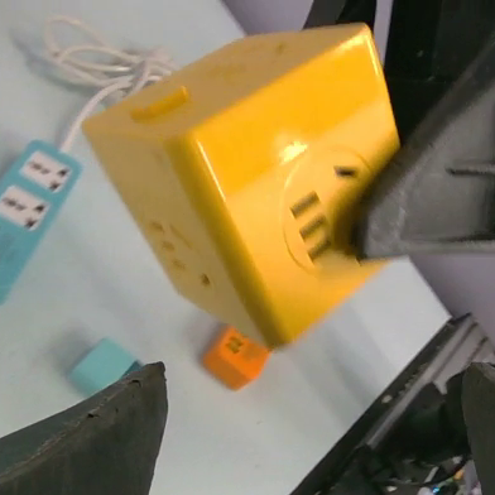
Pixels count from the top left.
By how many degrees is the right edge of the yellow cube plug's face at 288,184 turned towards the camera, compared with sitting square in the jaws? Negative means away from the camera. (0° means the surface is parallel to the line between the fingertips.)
-37
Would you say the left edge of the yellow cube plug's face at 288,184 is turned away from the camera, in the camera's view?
no
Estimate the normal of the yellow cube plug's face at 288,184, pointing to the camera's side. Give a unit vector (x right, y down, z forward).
(0.50, 0.16, -0.85)
